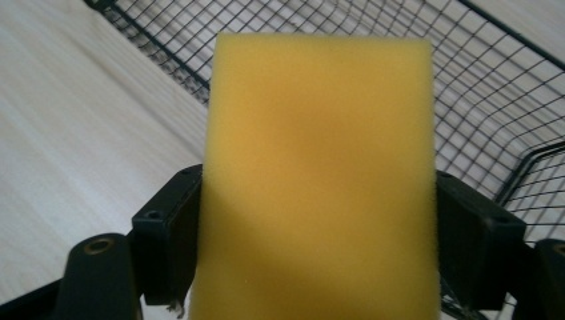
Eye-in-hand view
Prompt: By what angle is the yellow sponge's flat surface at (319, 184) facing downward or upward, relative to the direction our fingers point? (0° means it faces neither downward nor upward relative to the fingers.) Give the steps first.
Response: Normal (right, down, forward): (-0.01, -0.12, -0.99)
Fingers: (-0.01, -0.31, 0.95)
Result: upward by 25°

